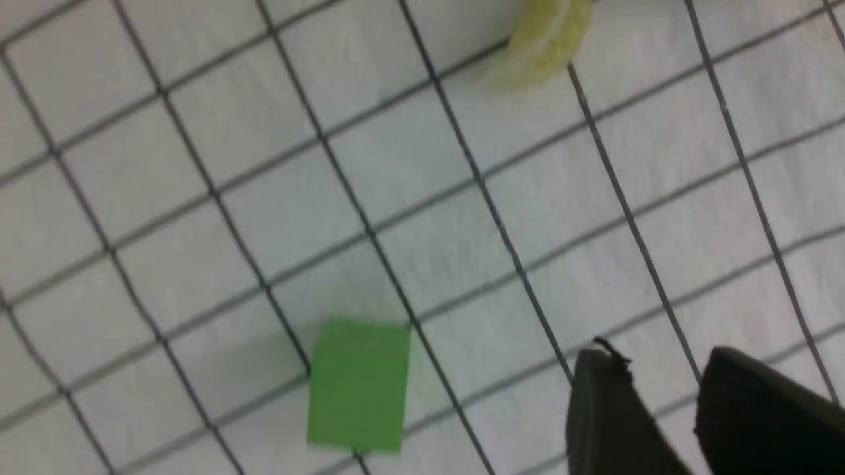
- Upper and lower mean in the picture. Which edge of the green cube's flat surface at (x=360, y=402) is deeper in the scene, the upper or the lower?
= The lower edge
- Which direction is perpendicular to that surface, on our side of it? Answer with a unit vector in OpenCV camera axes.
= [0.01, 0.14, -0.99]
